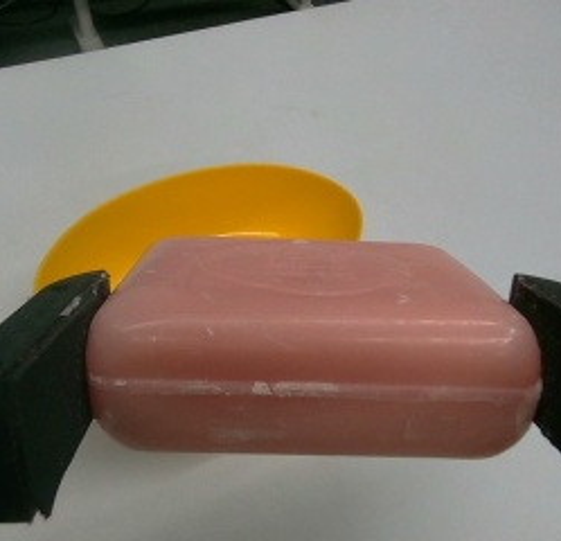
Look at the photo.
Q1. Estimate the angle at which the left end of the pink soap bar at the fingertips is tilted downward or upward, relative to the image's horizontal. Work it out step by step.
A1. Ends: left [87, 354]; right [541, 388]
Result: upward by 4°

